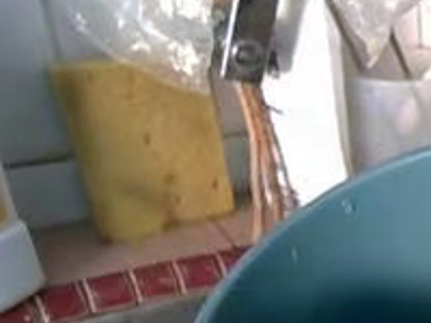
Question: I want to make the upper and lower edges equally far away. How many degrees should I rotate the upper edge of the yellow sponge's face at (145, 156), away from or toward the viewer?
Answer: turn it away from the viewer by 17 deg

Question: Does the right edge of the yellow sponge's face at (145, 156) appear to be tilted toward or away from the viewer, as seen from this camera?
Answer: away

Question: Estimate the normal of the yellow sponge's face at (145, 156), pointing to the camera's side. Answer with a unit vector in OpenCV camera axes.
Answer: (0.21, 0.29, -0.93)

